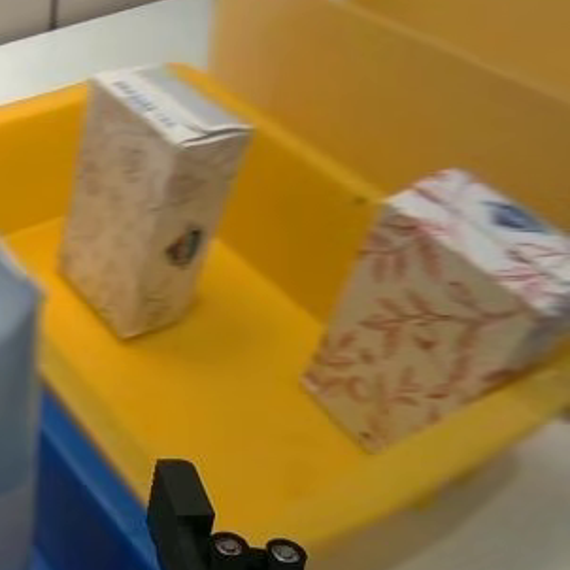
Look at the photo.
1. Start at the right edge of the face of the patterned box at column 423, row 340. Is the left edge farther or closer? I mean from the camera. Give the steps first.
Normal (right, down, forward): [-0.72, 0.31, -0.62]
Result: farther
